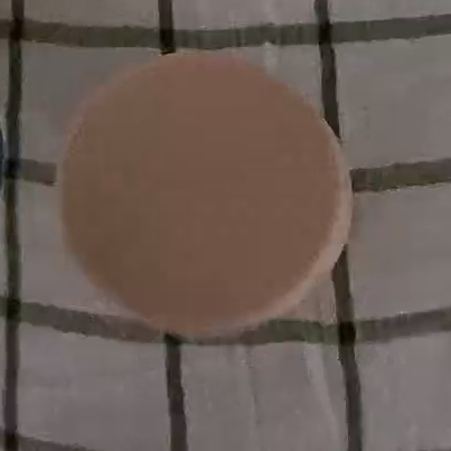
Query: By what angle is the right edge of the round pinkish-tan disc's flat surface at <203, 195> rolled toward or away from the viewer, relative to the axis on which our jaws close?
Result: 5 deg toward the viewer
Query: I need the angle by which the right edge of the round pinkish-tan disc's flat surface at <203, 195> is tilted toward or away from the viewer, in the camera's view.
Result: 7 deg toward the viewer
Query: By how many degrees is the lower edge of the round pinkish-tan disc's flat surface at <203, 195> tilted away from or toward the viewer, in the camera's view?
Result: 3 deg toward the viewer
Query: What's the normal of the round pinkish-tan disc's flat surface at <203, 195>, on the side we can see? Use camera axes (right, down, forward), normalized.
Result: (-0.10, -0.01, -1.00)
